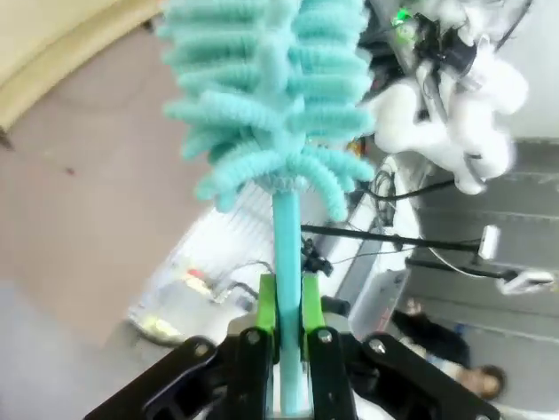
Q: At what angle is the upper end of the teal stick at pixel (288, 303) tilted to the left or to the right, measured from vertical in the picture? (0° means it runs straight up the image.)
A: 2° to the left
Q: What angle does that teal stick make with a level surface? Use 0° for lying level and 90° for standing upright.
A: 5°
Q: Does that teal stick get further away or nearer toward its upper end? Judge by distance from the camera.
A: nearer
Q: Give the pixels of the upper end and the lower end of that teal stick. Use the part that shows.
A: (285, 192) and (292, 415)
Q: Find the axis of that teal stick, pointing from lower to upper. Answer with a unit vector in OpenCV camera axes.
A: [-0.03, -0.97, -0.24]
